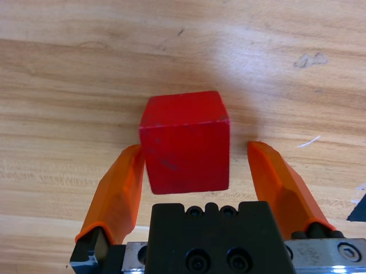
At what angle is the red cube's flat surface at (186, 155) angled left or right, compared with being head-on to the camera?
0°

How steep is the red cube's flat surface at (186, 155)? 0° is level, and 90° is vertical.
2°

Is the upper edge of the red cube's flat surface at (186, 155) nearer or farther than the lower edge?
Nearer

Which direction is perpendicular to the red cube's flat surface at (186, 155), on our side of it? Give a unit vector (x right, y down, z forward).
x=-0.01, y=0.47, z=-0.88

